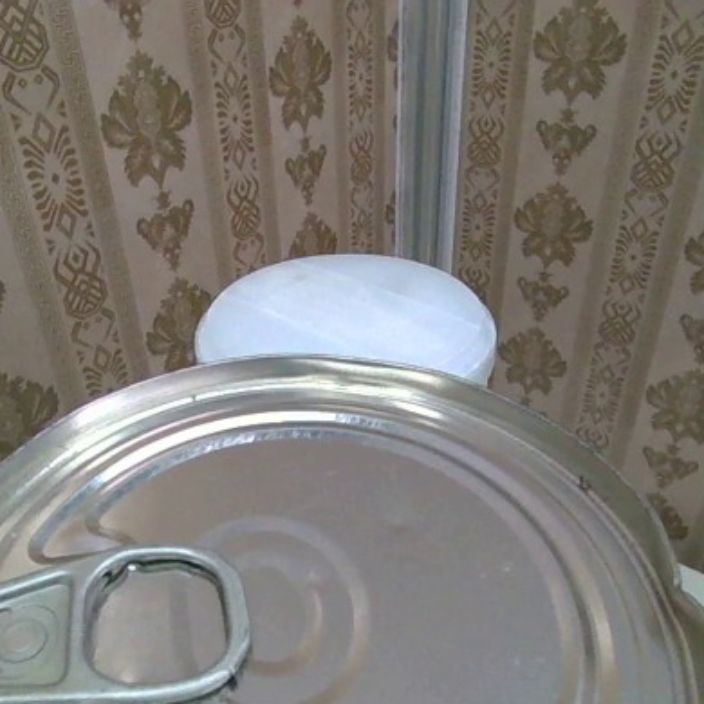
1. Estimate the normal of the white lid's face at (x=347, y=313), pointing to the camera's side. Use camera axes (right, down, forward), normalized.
x=0.00, y=-0.85, z=-0.53
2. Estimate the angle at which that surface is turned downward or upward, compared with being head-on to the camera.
61° upward
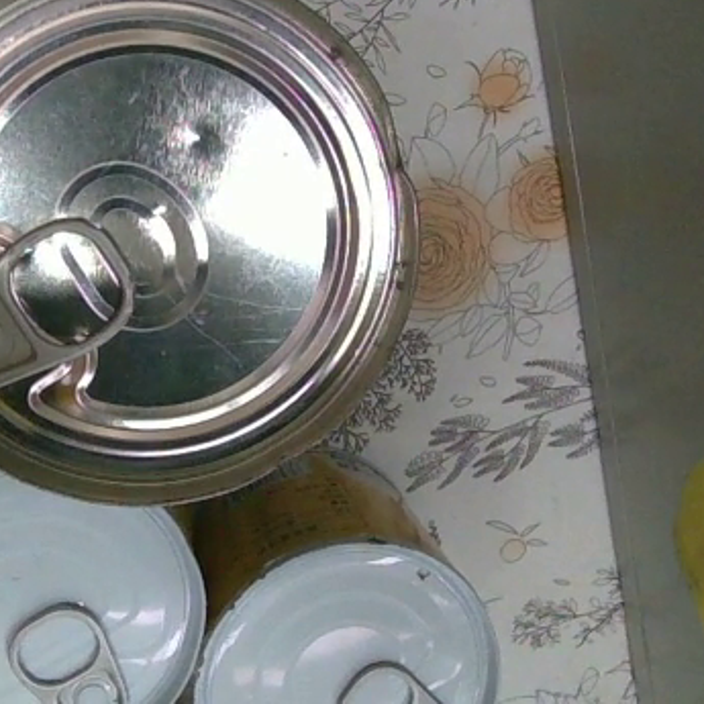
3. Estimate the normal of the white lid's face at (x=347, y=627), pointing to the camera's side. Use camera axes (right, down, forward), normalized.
x=0.30, y=0.25, z=-0.92
